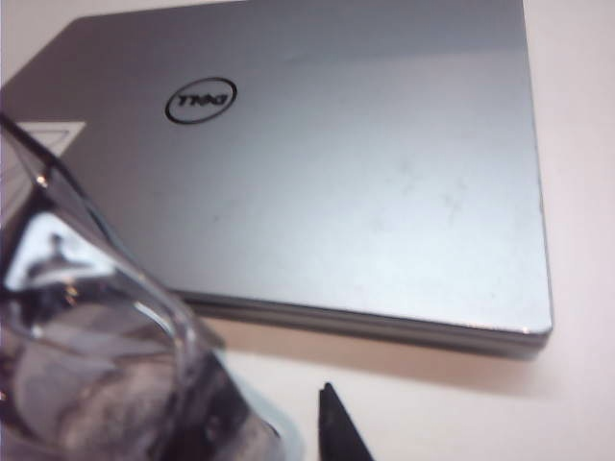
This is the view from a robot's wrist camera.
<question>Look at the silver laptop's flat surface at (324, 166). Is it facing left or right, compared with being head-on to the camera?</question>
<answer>Left.</answer>
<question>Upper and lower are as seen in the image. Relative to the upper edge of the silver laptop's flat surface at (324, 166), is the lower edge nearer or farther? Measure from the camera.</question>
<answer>Nearer.</answer>
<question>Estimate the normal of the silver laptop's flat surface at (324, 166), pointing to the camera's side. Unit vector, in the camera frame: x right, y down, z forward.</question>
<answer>[-0.20, -0.61, -0.77]</answer>
